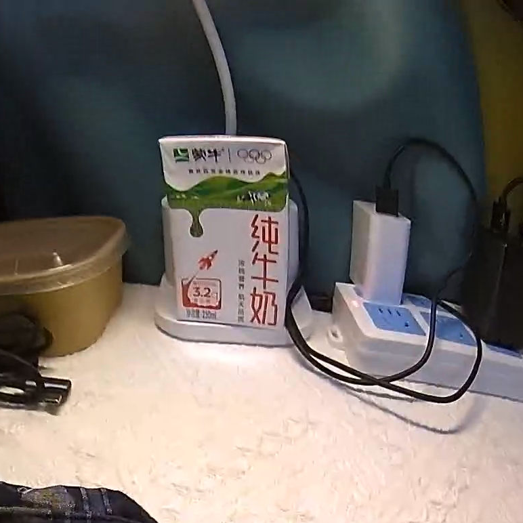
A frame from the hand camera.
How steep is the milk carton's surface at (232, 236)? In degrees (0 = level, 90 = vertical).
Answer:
87 degrees
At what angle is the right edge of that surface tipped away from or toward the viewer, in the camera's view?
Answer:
4 degrees toward
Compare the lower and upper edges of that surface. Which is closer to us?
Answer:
upper
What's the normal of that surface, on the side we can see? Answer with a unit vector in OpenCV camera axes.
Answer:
(-0.01, 0.29, -0.96)
